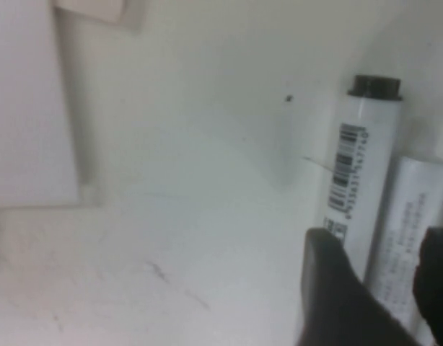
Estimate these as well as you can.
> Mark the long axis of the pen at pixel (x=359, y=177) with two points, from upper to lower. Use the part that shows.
(x=375, y=75) and (x=344, y=276)
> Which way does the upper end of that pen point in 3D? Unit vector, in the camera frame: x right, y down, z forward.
[0.05, -0.96, -0.29]
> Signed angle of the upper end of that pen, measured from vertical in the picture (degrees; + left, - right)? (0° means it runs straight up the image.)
-9
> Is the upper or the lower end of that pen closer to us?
The upper end
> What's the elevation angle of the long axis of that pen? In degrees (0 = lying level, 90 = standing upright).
0 degrees
